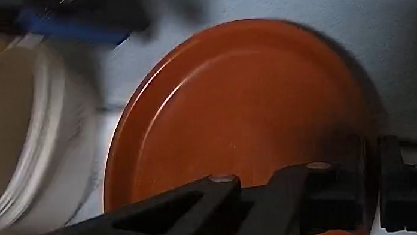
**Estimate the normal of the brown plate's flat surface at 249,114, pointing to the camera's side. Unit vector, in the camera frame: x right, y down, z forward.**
[-0.61, -0.16, -0.77]

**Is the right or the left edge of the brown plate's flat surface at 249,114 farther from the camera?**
The left edge.

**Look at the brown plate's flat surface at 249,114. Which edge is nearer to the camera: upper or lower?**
The lower edge.

